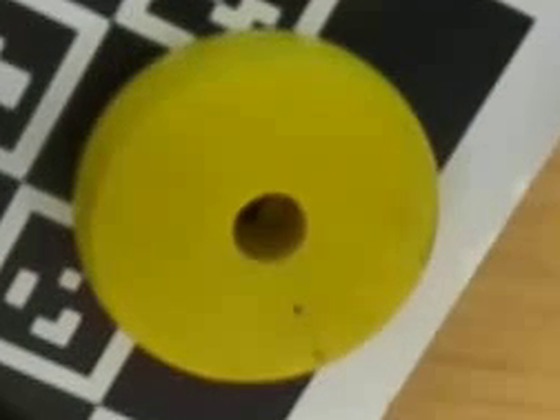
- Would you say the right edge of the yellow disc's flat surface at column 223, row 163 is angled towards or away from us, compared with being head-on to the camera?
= Away from us.
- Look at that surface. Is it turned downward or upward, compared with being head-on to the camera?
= Downward.
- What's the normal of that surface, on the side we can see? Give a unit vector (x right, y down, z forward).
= x=0.20, y=0.40, z=-0.89
